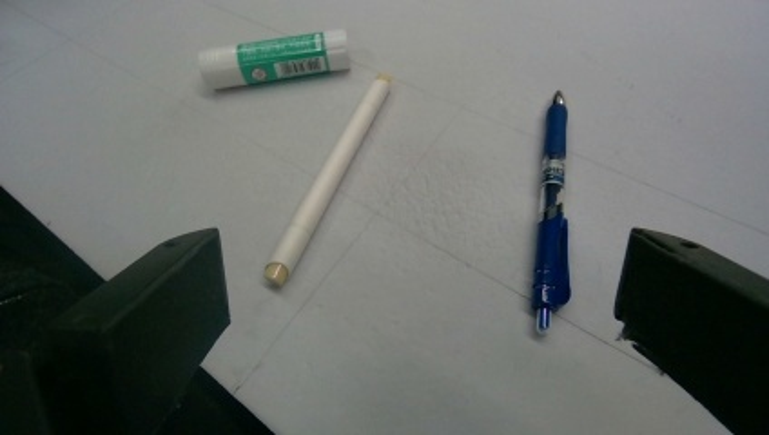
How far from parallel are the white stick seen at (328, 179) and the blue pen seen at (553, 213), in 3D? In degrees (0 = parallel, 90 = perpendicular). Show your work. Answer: Ends: upper (386, 74); lower (271, 283)
Axis, lower to upper (right, down, forward): x=0.36, y=-0.81, z=0.46
Other ends: upper (555, 91); lower (549, 333)
Other axis, lower to upper: x=0.22, y=-0.85, z=0.47
Result: 8 degrees.
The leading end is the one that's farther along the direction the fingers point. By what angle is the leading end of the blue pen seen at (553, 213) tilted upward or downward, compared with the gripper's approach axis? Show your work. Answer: Ends: upper (555, 91); lower (549, 333)
Axis, lower to upper (right, down, forward): x=0.22, y=-0.85, z=0.47
Fingers: x=-0.01, y=-0.30, z=0.96
Result: 44 degrees upward.
